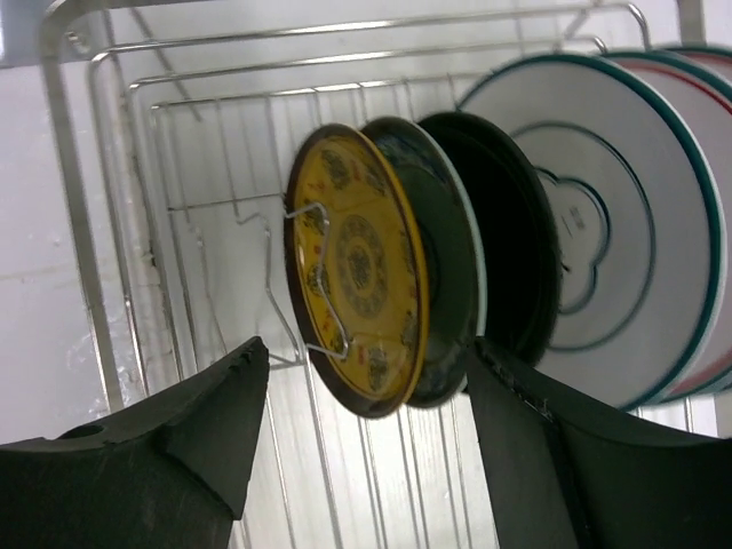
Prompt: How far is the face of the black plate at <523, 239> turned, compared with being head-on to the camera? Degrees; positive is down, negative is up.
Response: 5

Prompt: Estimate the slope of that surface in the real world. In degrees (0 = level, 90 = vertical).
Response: 56 degrees

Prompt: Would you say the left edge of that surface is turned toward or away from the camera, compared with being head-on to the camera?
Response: away from the camera

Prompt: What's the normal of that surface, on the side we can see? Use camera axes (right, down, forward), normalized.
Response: (-0.75, 0.14, -0.65)

